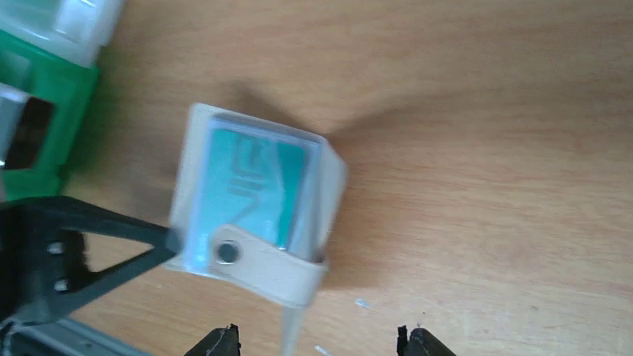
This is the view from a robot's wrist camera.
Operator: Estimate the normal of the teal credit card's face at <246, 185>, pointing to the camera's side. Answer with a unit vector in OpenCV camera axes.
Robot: (-0.16, 0.01, -0.99)
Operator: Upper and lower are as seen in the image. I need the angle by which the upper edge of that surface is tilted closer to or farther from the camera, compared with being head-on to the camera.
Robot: closer to the camera by 2°
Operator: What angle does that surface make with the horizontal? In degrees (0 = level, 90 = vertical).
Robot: 21°
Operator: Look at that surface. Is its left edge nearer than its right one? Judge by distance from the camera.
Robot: no
